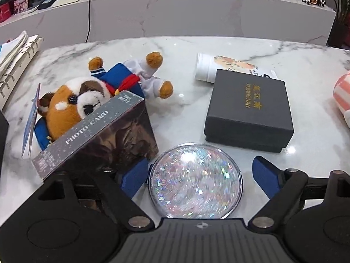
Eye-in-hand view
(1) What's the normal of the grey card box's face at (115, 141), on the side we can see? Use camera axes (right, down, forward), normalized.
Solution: [0.72, 0.35, -0.60]
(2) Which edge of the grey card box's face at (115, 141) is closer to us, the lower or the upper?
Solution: The upper edge.
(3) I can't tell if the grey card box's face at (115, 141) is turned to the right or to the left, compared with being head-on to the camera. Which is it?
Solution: To the right.
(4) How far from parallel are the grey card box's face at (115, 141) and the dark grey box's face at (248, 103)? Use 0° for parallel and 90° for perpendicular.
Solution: 77 degrees.
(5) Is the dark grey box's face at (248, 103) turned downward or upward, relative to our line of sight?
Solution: Upward.
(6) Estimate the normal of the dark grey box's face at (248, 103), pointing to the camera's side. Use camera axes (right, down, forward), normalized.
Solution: [-0.02, -0.63, -0.78]
